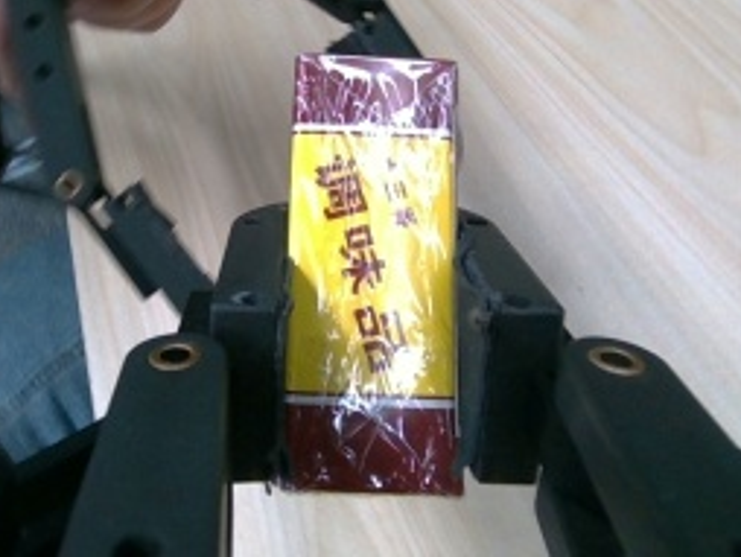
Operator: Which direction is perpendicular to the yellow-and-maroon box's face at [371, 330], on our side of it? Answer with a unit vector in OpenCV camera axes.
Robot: [0.07, -0.11, -0.99]
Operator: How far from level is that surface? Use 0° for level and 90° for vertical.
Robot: 23 deg.
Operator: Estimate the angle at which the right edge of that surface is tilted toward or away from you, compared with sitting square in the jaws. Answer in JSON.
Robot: {"direction": "toward", "degrees": 3}
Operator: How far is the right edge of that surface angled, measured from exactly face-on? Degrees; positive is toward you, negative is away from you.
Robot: -4
